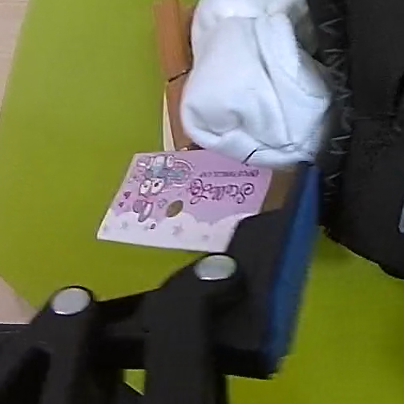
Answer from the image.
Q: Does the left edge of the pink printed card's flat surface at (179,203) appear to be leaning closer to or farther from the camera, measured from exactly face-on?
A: Farther from the camera.
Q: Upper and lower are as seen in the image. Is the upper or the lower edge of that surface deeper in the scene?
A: The upper edge.
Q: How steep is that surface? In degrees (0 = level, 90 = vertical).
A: 31 degrees.
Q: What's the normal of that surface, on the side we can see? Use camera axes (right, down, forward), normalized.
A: (-0.57, -0.53, -0.63)
